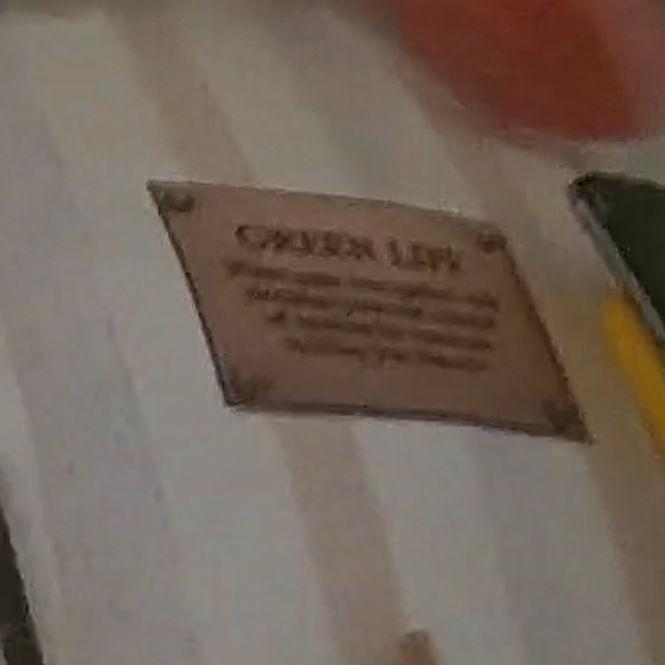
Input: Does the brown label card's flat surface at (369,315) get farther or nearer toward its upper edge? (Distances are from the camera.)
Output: Farther
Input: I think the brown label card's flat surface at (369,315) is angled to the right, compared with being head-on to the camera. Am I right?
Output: Yes
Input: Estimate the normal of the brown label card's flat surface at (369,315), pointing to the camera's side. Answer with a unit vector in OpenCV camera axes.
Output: x=0.39, y=-0.58, z=-0.72
